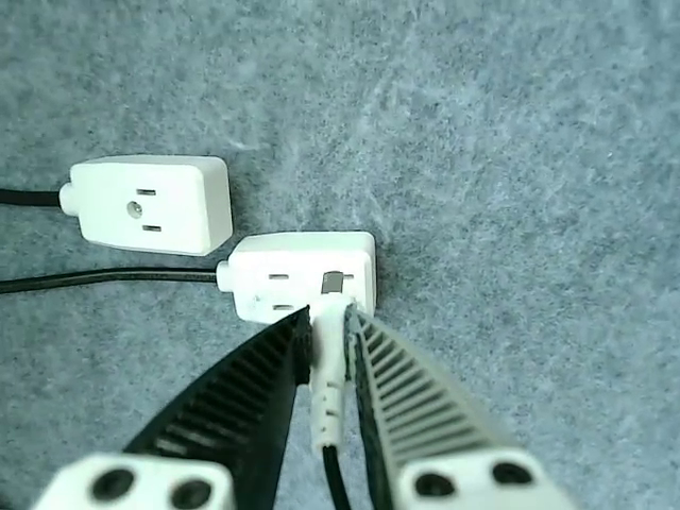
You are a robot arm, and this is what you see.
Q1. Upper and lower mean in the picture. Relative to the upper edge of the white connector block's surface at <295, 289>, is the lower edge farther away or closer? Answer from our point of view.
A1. Farther away.

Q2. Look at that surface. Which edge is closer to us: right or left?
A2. Right.

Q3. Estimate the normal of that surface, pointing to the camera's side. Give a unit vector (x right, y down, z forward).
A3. [-0.13, 0.36, -0.93]

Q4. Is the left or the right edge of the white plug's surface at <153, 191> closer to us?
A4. Right.

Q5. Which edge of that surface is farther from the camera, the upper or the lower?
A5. Lower.

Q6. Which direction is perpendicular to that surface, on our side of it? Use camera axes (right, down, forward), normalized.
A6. [-0.21, 0.36, -0.91]

